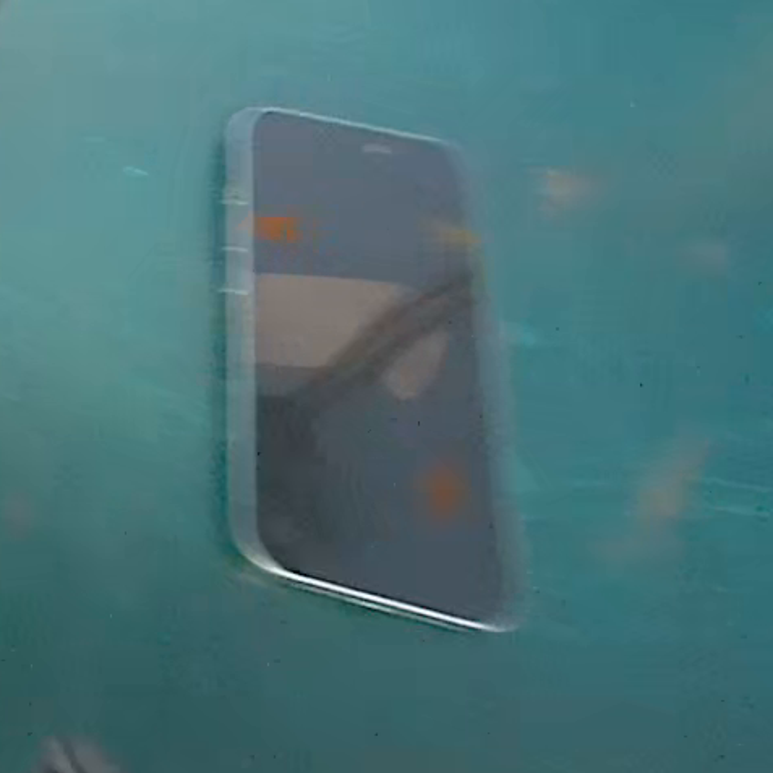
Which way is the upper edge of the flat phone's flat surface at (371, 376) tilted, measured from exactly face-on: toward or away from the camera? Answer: away
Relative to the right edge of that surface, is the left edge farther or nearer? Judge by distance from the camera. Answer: nearer
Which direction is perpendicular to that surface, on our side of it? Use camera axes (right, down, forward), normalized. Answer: (0.50, -0.38, -0.78)
